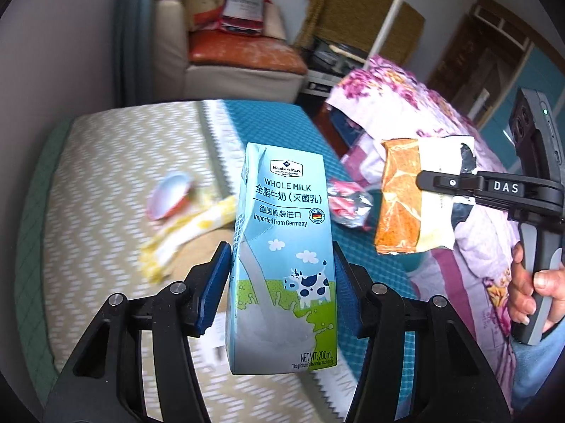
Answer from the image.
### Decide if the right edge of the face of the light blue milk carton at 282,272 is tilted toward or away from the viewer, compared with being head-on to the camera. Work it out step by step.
Normal (right, down, forward): [0.28, -0.38, -0.88]
Result: Away from the viewer.

